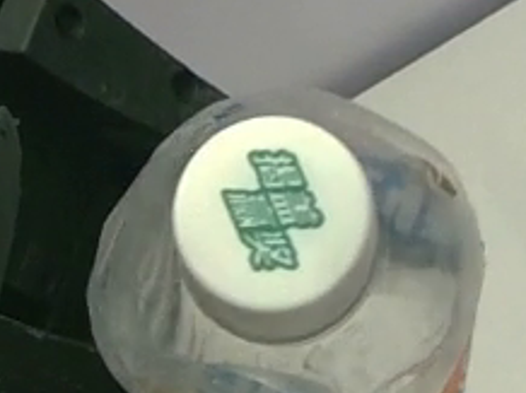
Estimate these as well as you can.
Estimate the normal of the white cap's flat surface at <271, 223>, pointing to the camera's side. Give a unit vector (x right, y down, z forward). [-0.01, -0.22, -0.97]
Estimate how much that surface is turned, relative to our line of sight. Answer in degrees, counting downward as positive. -12
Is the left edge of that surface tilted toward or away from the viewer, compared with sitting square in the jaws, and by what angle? 1 deg toward
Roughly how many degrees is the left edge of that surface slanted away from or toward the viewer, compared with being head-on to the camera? 0 deg
